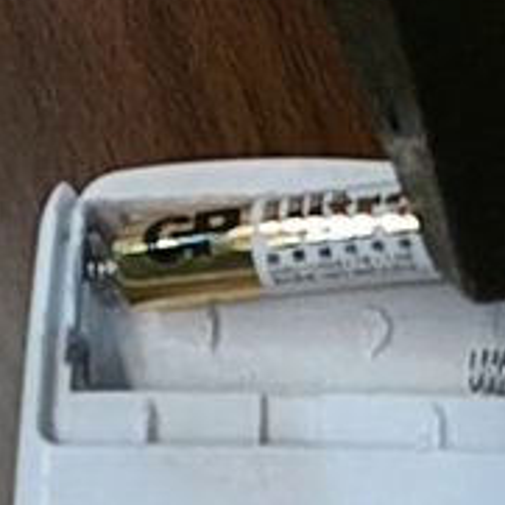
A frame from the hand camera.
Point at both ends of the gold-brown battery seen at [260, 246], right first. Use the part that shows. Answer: [435, 235] and [87, 265]
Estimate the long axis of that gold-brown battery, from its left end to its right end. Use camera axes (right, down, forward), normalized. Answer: [0.98, -0.09, -0.18]
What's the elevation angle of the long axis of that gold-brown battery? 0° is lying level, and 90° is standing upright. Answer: 7 degrees
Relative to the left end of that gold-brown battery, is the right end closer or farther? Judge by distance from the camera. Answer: closer
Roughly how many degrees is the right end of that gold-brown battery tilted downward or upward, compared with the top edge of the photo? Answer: 5 degrees up
